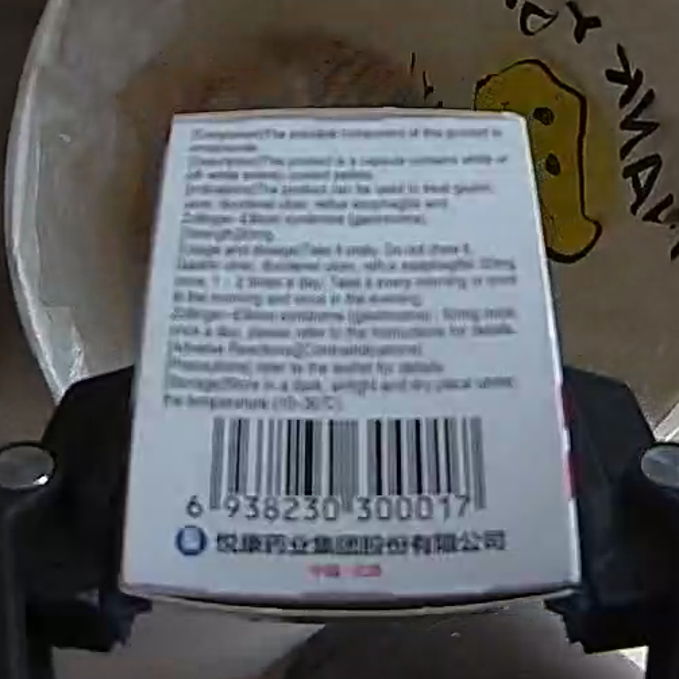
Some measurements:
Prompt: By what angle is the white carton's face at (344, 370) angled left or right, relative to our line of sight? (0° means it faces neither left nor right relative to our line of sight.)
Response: 1° right

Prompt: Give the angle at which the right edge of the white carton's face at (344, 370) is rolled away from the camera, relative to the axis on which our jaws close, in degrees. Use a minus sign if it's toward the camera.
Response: 0

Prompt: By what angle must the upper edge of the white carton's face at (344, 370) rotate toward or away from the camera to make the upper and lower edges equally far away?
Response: turn it 21° toward the camera

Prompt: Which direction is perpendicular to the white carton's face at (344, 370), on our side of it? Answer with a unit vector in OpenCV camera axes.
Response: x=0.01, y=-0.40, z=-0.92

